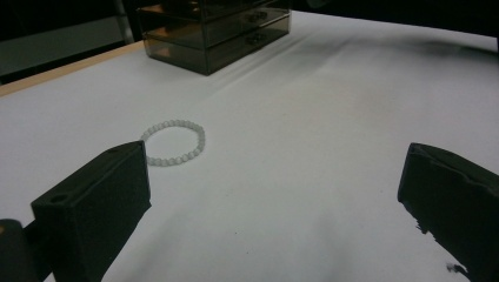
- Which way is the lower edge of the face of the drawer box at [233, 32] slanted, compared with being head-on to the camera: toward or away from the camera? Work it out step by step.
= Normal (right, down, forward): x=0.82, y=0.32, z=-0.48
Result: Away
